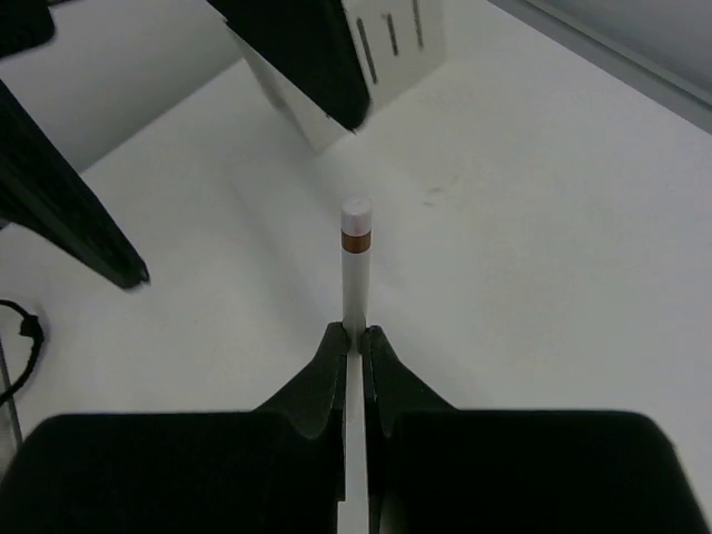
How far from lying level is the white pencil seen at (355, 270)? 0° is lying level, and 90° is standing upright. 69°.
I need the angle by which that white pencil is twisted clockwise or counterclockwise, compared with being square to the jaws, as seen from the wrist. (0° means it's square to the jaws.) 1° clockwise.
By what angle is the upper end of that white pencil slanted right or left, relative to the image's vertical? 0°.
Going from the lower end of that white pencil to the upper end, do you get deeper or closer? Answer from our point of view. Closer.
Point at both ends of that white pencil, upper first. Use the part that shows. (356, 197) and (355, 343)
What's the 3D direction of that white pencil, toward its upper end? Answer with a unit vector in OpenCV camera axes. (0.00, -0.65, -0.76)
